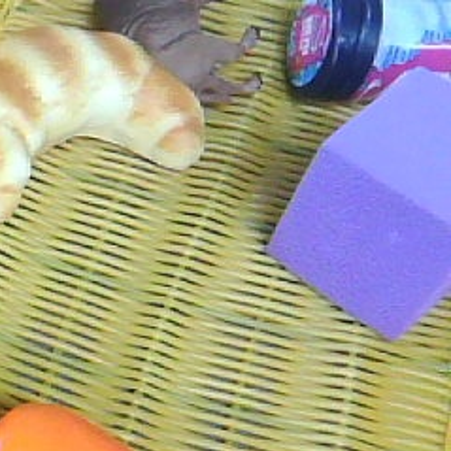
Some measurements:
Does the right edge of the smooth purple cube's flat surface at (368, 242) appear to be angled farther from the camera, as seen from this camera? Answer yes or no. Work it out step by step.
Normal (right, down, forward): x=-0.55, y=0.48, z=-0.69
Result: no
